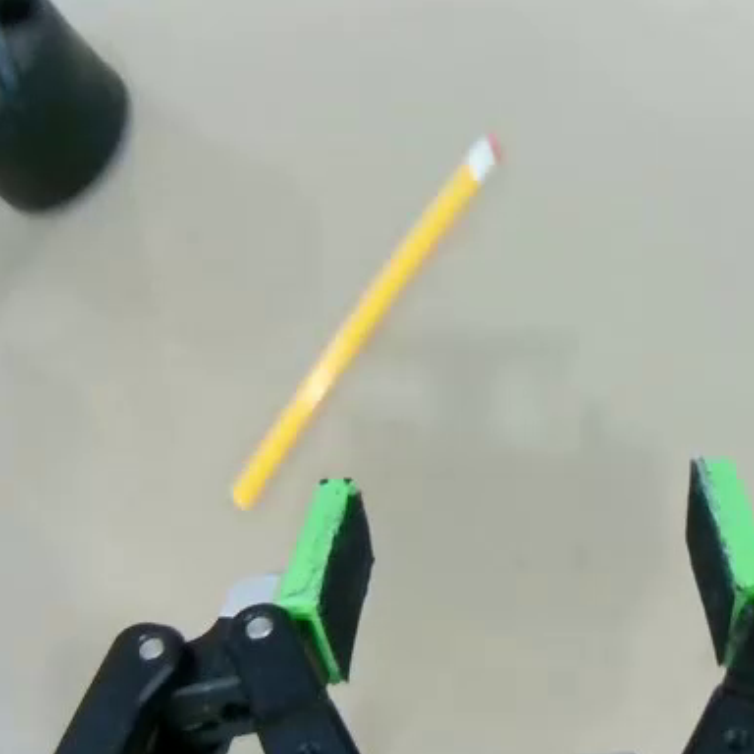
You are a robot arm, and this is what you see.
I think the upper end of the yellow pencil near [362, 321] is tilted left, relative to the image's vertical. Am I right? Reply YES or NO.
NO

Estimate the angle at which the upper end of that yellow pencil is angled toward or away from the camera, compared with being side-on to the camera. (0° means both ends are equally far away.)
away from the camera by 3°

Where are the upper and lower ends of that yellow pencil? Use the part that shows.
[495, 142] and [236, 504]

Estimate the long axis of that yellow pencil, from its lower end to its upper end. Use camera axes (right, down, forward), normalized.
[0.58, -0.82, 0.00]

